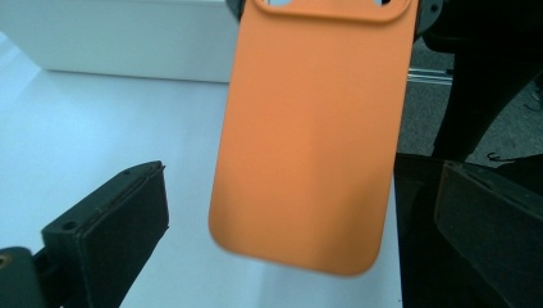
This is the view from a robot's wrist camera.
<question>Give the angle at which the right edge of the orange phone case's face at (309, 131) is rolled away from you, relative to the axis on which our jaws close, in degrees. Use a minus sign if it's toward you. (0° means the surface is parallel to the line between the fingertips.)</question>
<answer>-8</answer>
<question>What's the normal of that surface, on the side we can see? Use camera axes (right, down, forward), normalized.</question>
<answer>x=-0.14, y=-0.04, z=-0.99</answer>
